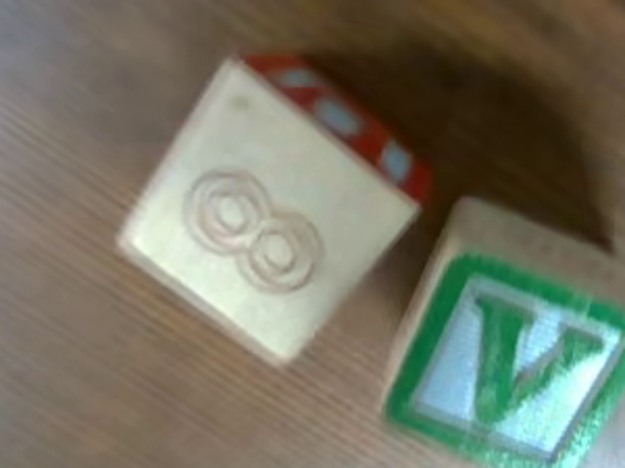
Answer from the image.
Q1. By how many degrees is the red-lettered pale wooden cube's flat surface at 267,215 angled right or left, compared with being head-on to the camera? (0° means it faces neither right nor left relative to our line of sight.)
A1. left by 17 deg

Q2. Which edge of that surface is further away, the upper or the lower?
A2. lower

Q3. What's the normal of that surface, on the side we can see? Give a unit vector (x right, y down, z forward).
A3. [-0.22, 0.24, -0.94]

